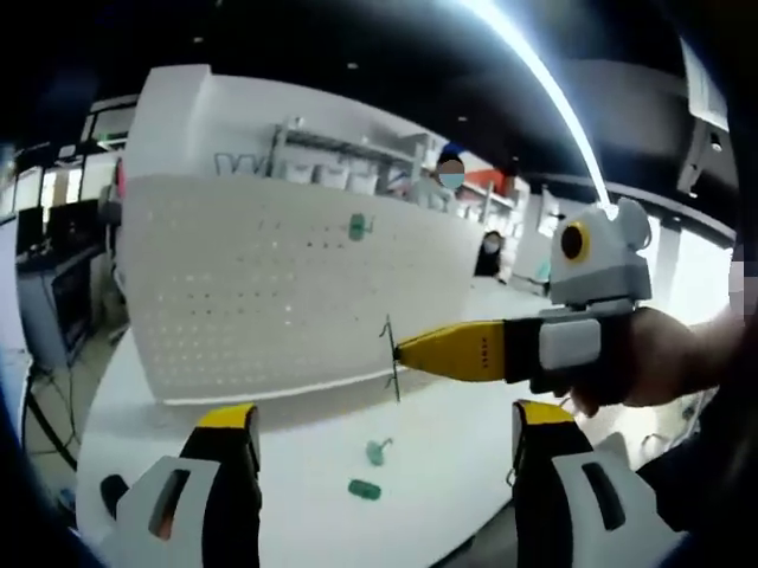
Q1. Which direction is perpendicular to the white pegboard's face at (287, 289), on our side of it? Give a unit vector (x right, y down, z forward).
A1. [0.54, 0.31, -0.78]

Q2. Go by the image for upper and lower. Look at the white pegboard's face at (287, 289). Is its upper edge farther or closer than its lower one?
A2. Closer

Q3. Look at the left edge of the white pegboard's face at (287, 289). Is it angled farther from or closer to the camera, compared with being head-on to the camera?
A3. Closer

